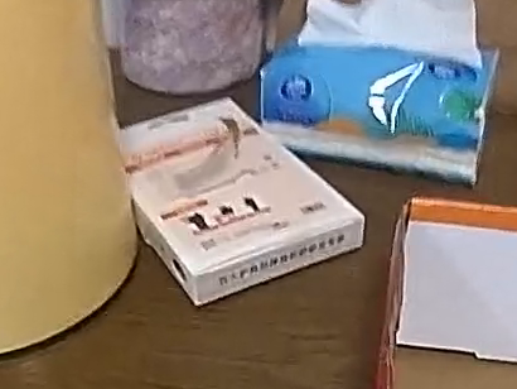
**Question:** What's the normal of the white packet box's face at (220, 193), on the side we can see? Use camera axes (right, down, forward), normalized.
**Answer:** x=-0.03, y=-0.83, z=-0.56

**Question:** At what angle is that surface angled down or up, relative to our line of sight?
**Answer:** 56 degrees up.

